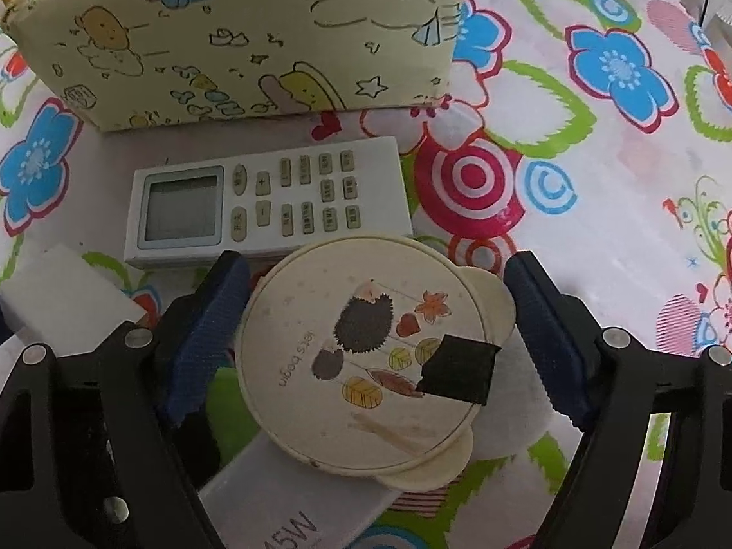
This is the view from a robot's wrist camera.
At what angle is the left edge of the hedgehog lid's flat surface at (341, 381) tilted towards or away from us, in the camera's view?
Away by 7 degrees.
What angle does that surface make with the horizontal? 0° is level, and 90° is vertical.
17 degrees.
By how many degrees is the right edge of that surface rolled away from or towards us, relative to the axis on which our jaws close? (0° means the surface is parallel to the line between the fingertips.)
Towards by 3 degrees.
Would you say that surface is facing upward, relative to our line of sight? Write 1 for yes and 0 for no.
1
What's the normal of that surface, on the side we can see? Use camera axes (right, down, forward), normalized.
(-0.07, -0.50, -0.86)
